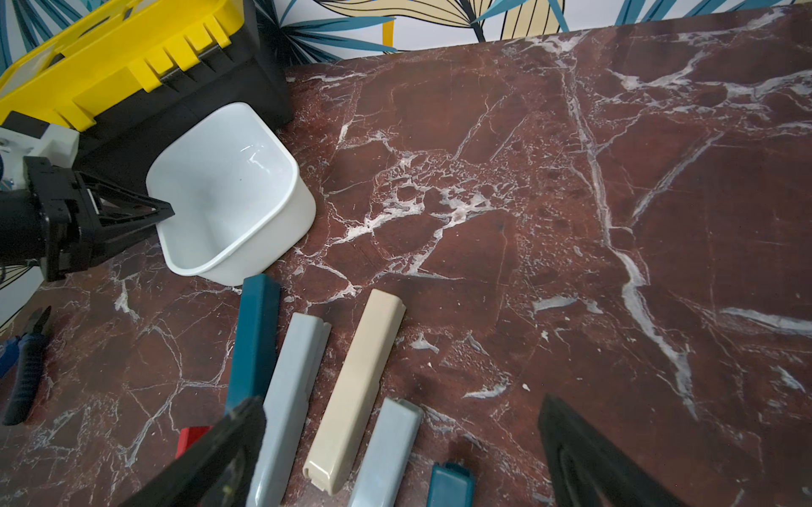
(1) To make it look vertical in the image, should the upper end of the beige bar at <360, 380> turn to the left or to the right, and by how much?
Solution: turn it 20 degrees to the left
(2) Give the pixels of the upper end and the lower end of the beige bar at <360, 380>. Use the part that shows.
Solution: <391, 294> and <319, 490>
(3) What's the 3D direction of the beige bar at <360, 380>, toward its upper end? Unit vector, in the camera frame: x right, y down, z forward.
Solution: (0.35, -0.90, 0.27)
